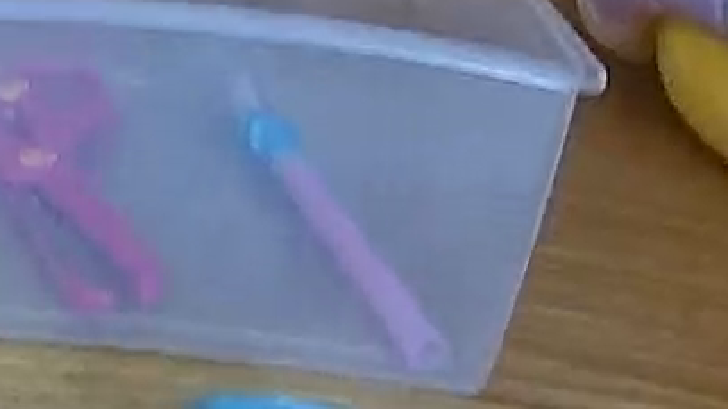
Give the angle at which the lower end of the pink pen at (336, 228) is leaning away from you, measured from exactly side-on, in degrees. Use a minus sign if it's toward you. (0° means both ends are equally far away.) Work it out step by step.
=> Ends: lower (437, 372); upper (227, 89)
Axis, upper to lower (right, down, forward): x=0.50, y=0.71, z=0.49
Result: 30
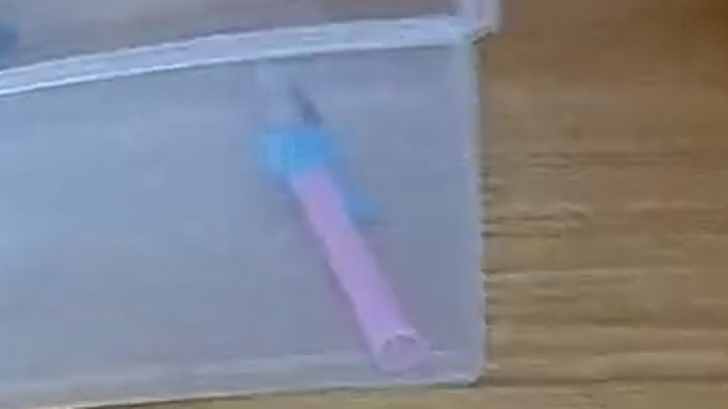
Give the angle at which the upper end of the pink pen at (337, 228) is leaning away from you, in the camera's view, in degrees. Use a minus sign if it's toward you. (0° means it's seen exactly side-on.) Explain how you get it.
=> Ends: upper (268, 84); lower (406, 374)
Axis, lower to upper (right, down, forward): x=-0.36, y=-0.81, z=-0.47
Result: -29
